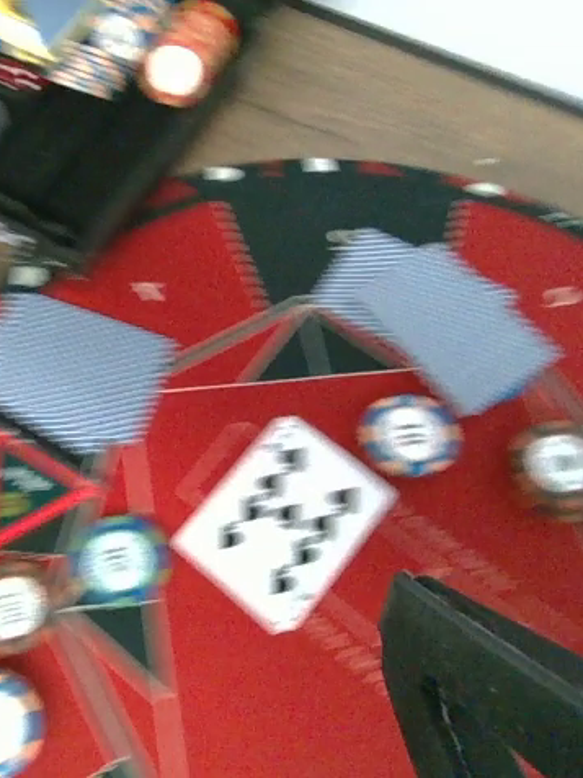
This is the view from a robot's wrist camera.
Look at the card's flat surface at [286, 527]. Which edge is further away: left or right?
Right
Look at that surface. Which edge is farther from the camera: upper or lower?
Upper
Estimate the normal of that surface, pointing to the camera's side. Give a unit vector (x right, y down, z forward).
(0.25, -0.37, -0.90)
